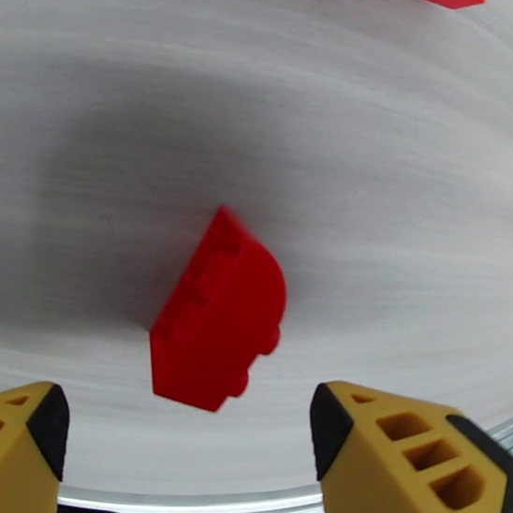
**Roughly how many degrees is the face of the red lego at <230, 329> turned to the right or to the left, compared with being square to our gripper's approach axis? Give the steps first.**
Normal (right, down, forward): [0.23, 0.31, -0.92]
Fingers: [-0.18, -0.54, 0.82]
Result: right by 2 degrees

